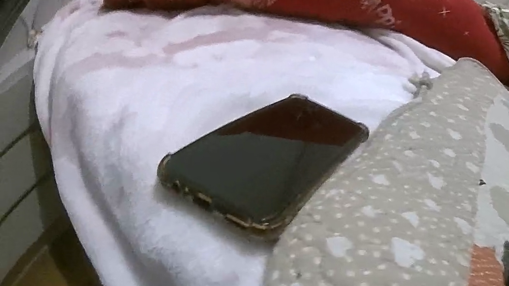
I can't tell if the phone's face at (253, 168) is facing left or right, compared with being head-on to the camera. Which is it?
Right
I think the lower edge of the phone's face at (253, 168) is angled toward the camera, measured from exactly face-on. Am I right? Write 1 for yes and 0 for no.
1
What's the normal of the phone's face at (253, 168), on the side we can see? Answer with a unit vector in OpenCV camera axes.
(0.23, -0.83, -0.51)
